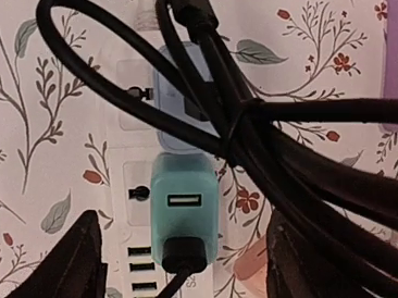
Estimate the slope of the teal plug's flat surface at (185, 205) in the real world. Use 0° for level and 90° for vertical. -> 5 degrees
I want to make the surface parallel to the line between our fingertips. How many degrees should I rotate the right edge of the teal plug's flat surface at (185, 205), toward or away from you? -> turn it toward me by 4 degrees
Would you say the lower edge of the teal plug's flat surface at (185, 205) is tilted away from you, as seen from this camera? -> yes
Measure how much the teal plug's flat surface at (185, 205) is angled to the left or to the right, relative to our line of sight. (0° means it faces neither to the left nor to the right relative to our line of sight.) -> to the right by 4 degrees
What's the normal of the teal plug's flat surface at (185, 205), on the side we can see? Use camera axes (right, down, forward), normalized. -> (0.11, 0.08, -0.99)
